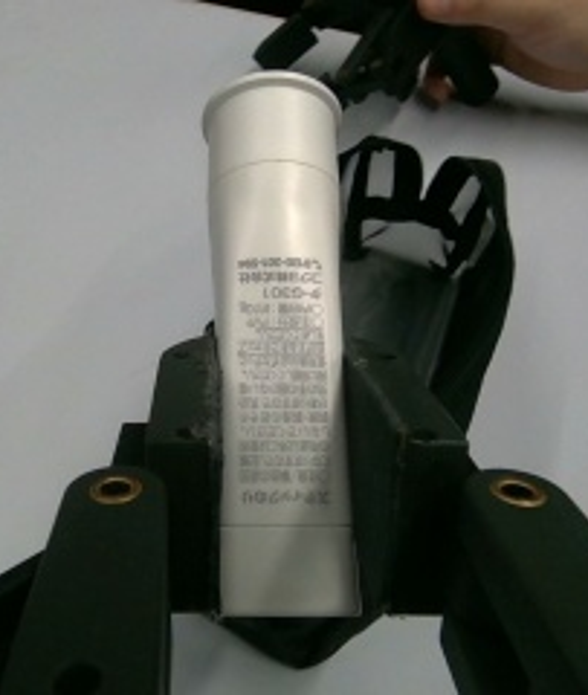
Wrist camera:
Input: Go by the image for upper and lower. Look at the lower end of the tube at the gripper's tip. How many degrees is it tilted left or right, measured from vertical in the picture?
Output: 3 deg right
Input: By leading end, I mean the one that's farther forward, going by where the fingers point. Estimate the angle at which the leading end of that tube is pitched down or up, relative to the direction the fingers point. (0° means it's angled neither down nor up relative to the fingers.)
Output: 54 deg up
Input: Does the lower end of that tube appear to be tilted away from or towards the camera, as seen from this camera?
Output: Towards
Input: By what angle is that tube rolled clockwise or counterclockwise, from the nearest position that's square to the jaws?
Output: 2 deg counterclockwise
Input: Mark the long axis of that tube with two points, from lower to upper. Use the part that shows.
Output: [294, 615] and [263, 72]
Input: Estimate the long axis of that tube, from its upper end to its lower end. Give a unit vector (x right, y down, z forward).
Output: x=0.06, y=0.95, z=-0.31
